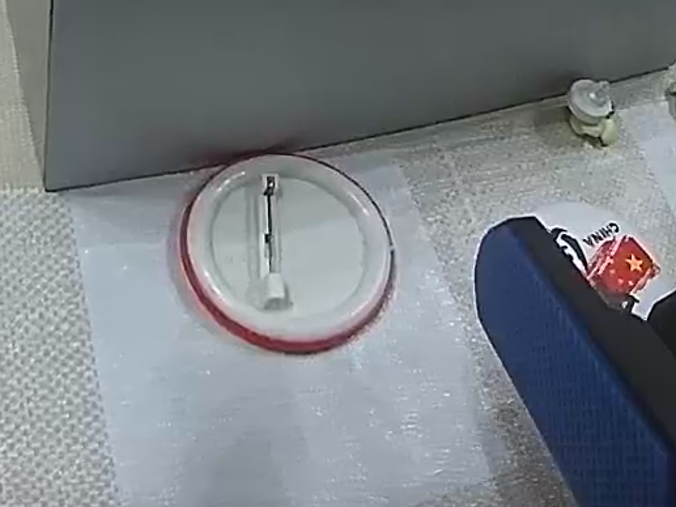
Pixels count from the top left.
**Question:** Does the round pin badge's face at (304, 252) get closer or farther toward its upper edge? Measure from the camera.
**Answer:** Farther

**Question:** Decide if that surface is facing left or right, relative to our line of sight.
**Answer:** Right

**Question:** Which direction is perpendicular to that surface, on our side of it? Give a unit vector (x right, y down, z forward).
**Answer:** [0.29, -0.46, -0.84]

